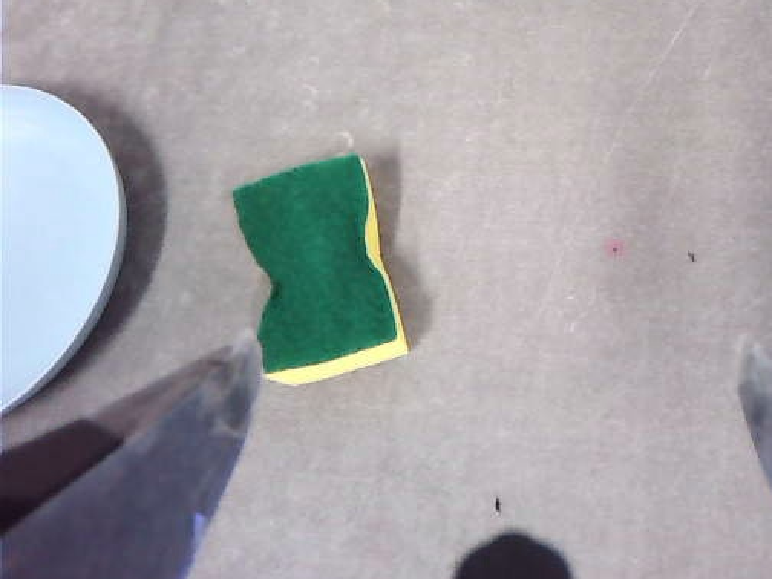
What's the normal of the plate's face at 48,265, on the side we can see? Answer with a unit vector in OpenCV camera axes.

(-0.34, -0.21, -0.92)

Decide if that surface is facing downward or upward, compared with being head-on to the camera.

Up.

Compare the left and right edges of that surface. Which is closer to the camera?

Right.

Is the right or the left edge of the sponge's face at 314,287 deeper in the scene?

Left.

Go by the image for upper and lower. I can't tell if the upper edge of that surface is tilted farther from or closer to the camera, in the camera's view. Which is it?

Farther.

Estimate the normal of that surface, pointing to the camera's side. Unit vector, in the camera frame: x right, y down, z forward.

(-0.13, -0.27, -0.95)

